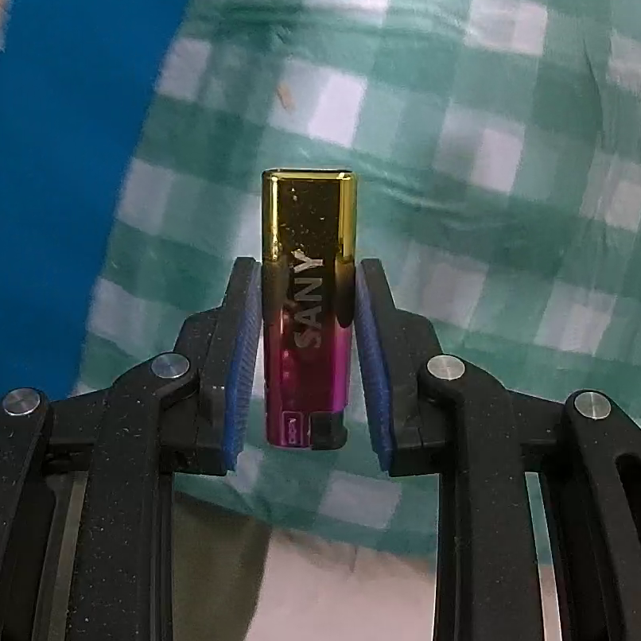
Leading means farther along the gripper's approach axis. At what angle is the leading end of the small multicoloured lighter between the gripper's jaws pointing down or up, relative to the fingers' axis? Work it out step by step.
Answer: Ends: upper column 313, row 169; lower column 304, row 448
Axis, lower to upper (right, down, forward): (0.03, -0.94, -0.33)
Fingers: (-0.03, -0.57, 0.82)
Result: up by 75°
